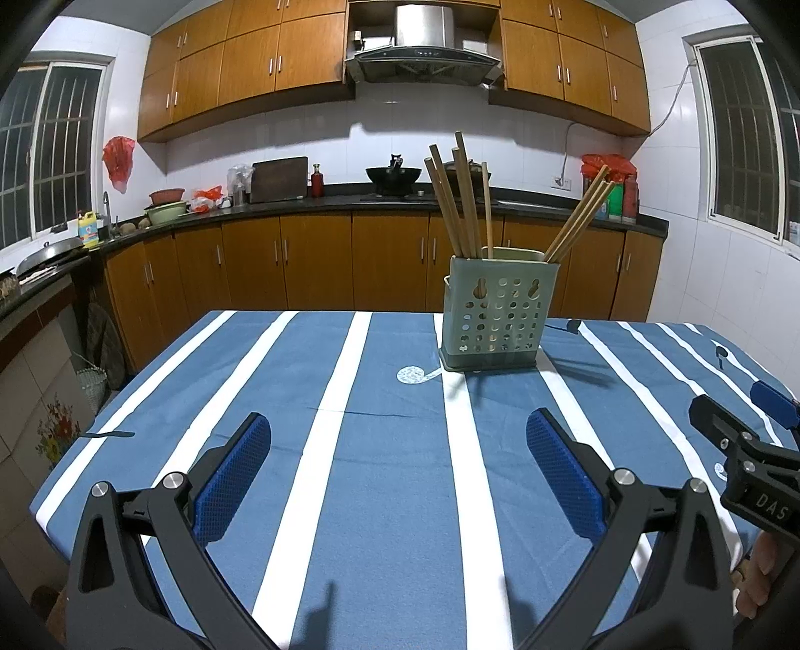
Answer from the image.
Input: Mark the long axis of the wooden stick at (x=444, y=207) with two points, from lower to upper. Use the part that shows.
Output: (x=459, y=257) and (x=427, y=157)
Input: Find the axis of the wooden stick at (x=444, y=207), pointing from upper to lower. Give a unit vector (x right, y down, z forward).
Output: x=0.34, y=0.66, z=0.67
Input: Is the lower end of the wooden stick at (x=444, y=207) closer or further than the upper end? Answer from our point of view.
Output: further
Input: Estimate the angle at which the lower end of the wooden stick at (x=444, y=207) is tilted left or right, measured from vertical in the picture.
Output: right by 18 degrees
